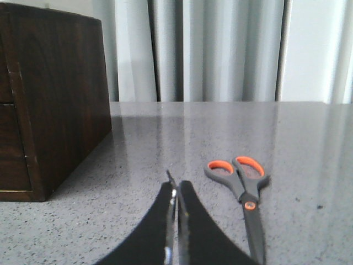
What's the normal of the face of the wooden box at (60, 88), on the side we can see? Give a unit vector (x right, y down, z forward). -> x=1.00, y=0.02, z=-0.08
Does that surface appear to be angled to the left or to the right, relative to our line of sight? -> To the right
